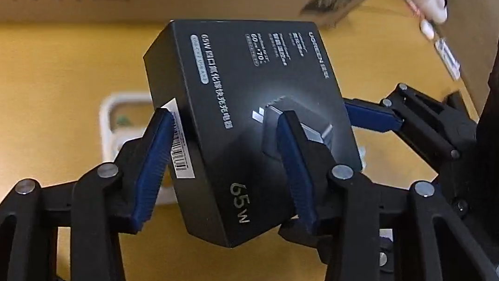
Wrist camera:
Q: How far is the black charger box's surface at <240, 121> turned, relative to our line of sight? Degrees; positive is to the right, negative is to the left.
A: 30
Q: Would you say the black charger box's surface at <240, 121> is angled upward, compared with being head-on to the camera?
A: Yep.
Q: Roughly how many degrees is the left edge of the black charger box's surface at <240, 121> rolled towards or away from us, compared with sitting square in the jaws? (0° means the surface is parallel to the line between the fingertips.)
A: 26 degrees towards.
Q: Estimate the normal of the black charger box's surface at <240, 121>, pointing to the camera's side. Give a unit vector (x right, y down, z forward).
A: (0.52, -0.16, -0.84)
